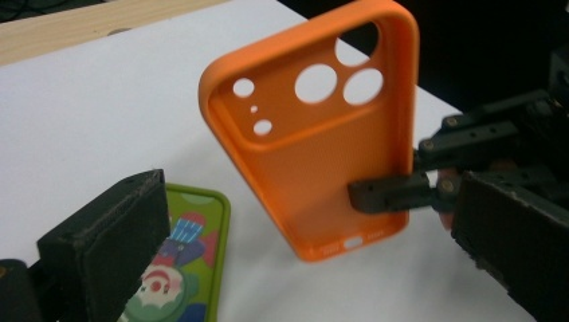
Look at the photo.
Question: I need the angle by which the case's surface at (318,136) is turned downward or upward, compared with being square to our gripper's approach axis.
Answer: down by 28 deg

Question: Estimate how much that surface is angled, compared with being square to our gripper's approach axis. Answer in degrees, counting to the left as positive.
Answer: -12

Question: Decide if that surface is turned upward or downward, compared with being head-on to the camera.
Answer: down

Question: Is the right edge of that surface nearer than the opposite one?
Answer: no

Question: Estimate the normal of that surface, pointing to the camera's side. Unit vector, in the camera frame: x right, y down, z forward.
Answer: x=0.18, y=0.70, z=-0.69

